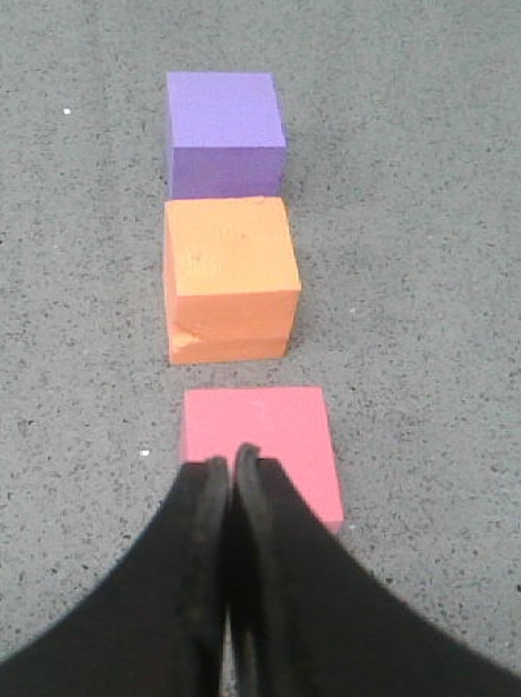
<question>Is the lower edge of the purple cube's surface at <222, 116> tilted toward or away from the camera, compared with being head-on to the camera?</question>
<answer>toward</answer>
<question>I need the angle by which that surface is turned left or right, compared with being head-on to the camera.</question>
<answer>6° right</answer>
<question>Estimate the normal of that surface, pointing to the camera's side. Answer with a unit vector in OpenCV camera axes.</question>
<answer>[0.11, -0.54, -0.84]</answer>
